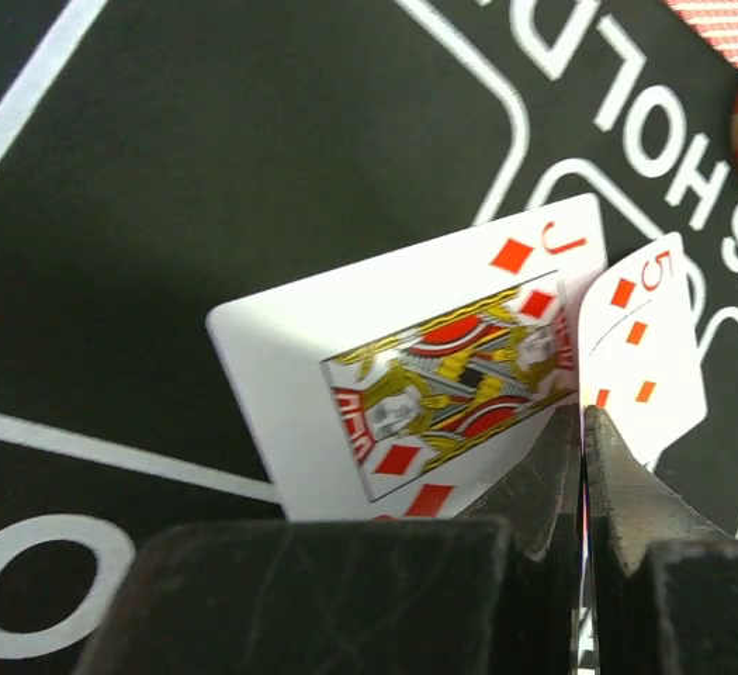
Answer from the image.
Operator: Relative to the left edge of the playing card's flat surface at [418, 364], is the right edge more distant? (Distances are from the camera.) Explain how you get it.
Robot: Normal (right, down, forward): (0.36, 0.18, -0.91)
Result: Yep
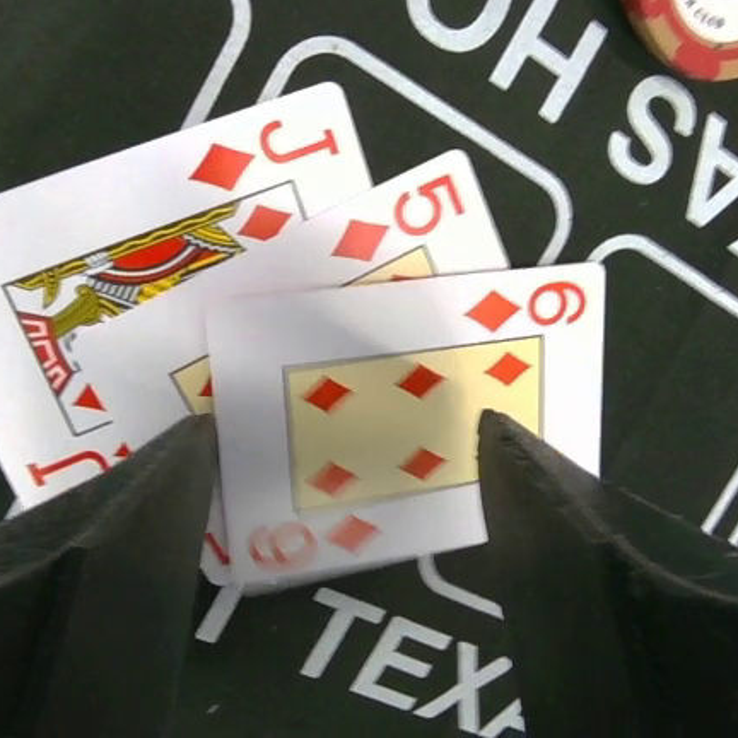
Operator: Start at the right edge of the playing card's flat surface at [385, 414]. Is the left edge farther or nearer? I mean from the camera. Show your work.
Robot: Normal (right, down, forward): (0.25, 0.26, -0.93)
Result: Nearer
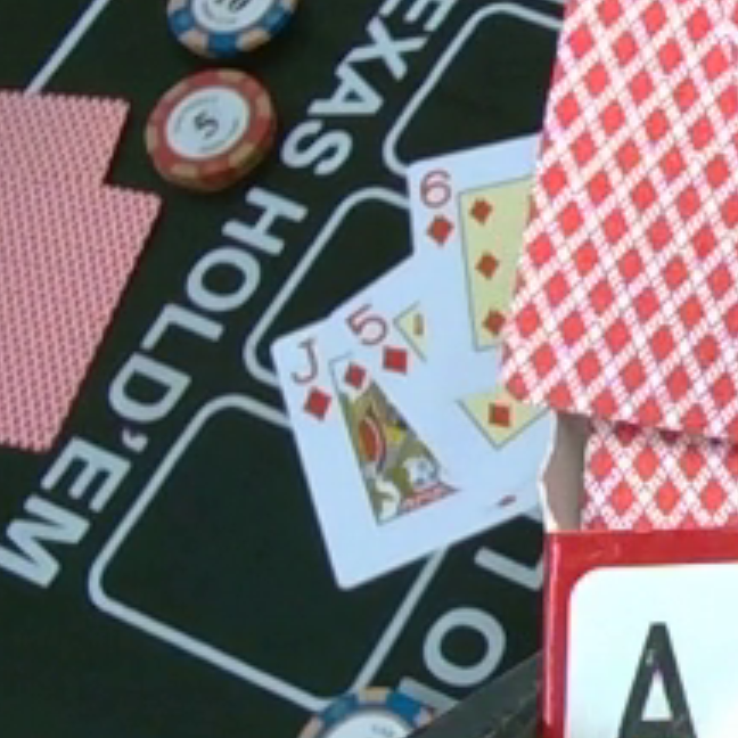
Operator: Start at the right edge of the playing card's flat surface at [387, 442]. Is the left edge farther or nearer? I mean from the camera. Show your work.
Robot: Normal (right, down, forward): (-0.41, -0.41, -0.81)
Result: Farther
